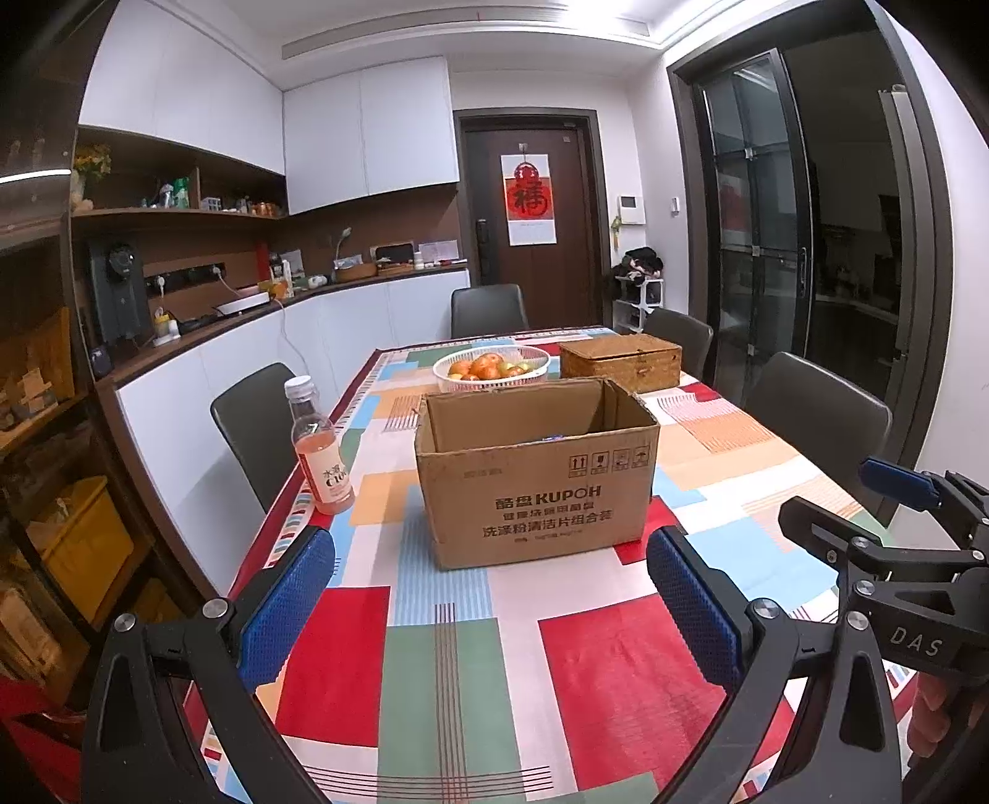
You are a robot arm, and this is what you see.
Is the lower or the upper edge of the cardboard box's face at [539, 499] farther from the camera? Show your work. Normal (right, down, forward): (0.09, 0.40, -0.91)
Result: the lower edge
